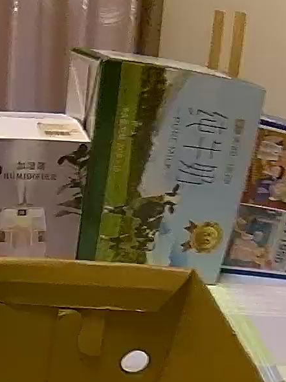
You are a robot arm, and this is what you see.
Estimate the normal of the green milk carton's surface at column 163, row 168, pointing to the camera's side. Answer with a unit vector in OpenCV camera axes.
[0.36, 0.38, -0.85]
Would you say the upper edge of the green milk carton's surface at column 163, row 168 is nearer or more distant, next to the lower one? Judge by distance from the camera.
Nearer
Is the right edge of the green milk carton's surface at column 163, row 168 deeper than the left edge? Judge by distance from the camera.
Yes
